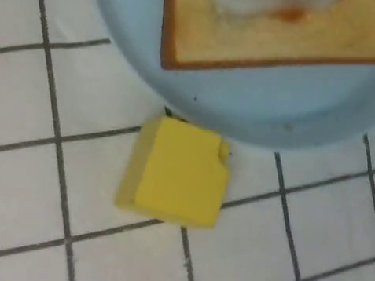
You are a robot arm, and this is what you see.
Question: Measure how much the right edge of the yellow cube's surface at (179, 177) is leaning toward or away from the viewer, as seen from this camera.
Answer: away by 18°

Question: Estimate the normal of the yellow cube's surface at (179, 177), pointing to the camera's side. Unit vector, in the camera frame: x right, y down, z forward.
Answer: [0.32, -0.14, -0.94]

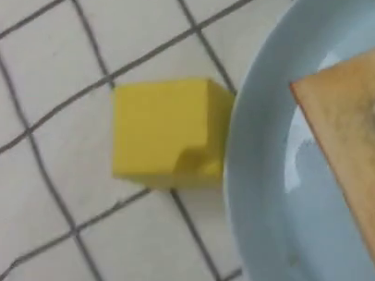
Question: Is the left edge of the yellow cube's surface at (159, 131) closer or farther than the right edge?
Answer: farther

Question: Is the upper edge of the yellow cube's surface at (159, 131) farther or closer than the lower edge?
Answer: farther

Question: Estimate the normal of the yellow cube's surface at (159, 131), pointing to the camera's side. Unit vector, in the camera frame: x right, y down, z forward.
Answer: [-0.39, -0.19, -0.90]

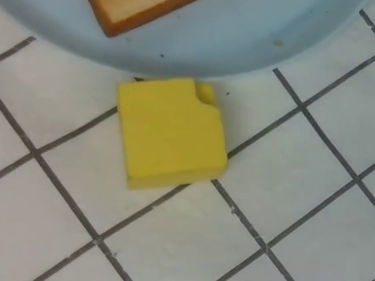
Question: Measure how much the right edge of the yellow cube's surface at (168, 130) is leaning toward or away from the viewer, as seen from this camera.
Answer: away by 3°

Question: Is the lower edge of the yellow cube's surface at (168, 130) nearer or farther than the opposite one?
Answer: nearer

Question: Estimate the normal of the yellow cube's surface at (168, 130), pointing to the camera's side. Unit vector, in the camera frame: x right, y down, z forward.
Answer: [0.07, -0.22, -0.97]

